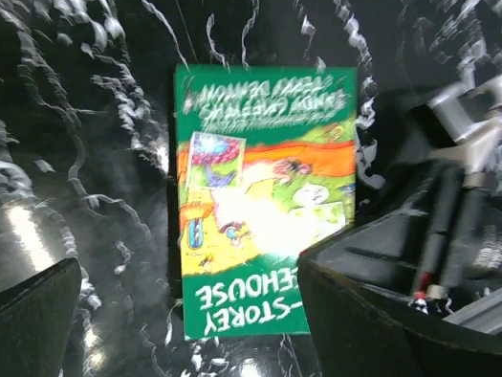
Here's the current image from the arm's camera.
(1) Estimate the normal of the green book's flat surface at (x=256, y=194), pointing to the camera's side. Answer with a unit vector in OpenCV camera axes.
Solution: [0.26, 0.04, -0.97]
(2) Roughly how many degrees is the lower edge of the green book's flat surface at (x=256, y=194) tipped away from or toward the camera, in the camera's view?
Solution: 3° away from the camera.
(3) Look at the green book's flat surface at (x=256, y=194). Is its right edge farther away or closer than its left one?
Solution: Farther away.
